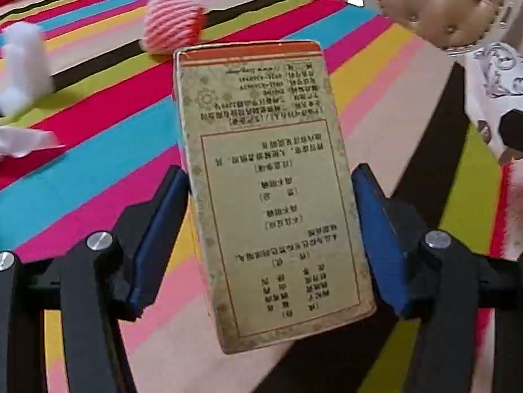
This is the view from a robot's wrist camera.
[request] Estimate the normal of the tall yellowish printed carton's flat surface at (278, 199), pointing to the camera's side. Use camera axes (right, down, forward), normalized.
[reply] x=0.23, y=0.01, z=-0.97
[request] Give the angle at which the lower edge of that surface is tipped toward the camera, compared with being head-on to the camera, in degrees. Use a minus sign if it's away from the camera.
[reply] -1
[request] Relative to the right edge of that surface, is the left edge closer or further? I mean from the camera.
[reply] closer
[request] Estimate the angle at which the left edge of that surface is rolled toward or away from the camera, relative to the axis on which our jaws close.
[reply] 14° toward
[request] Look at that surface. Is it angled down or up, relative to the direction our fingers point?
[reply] up
